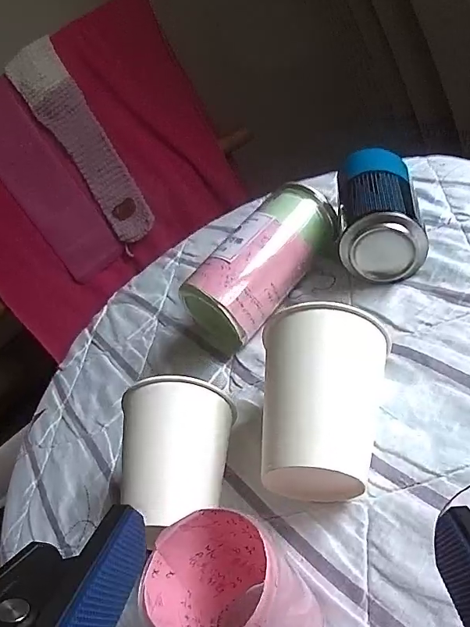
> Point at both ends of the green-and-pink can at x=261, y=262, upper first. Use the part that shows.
x=322, y=193 and x=201, y=334
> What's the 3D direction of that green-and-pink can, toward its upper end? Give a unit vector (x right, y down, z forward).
(0.60, -0.74, 0.30)
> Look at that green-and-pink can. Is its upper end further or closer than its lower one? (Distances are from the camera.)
further
